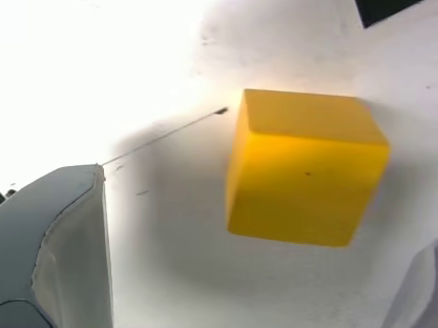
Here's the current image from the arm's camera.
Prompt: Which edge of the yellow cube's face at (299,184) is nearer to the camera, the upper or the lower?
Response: Upper

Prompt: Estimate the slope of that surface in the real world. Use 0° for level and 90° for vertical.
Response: 3°

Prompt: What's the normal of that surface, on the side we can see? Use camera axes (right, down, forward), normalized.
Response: (-0.06, 0.46, -0.88)

